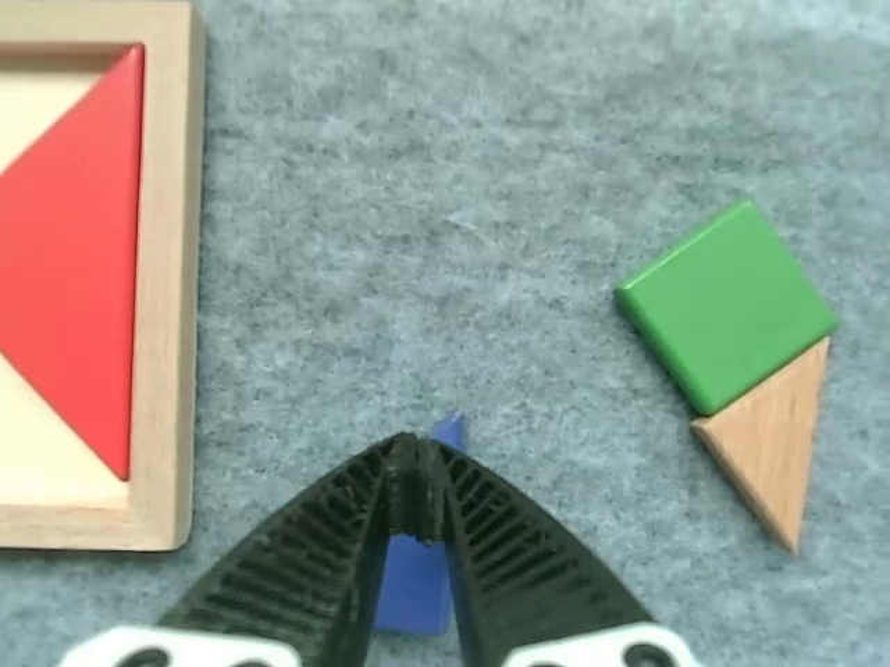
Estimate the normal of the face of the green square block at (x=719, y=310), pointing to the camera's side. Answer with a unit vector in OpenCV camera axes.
(-0.01, -0.03, -1.00)
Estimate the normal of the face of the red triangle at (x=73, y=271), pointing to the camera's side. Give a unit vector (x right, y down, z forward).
(-0.01, -0.02, -1.00)
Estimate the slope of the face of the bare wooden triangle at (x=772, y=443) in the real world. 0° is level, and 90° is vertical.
2°.
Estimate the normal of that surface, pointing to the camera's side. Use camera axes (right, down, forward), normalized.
(0.01, -0.02, -1.00)
